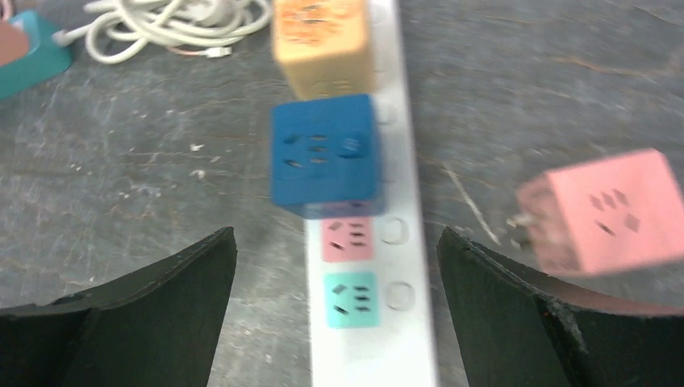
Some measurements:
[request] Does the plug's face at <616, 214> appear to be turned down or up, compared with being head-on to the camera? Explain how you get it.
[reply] Normal (right, down, forward): (-0.17, -0.21, -0.96)
Result: Up.
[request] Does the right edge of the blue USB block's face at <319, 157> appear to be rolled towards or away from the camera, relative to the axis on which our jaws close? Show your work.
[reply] Normal (right, down, forward): (-0.20, -0.20, -0.96)
Line between the fingertips: (1.00, 0.00, 0.00)
Result: Towards.
